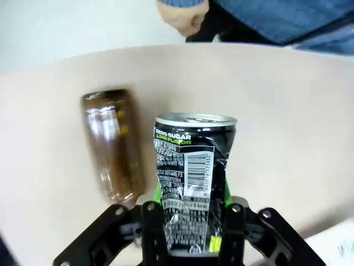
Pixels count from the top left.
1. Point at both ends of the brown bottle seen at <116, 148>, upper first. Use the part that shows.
<105, 90> and <130, 206>
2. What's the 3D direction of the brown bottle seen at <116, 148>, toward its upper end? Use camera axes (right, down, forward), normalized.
(-0.10, -0.95, -0.30)
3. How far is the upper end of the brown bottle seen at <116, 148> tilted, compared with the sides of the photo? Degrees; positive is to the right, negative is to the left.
-12
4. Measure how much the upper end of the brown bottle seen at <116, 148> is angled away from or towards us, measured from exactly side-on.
21 degrees towards
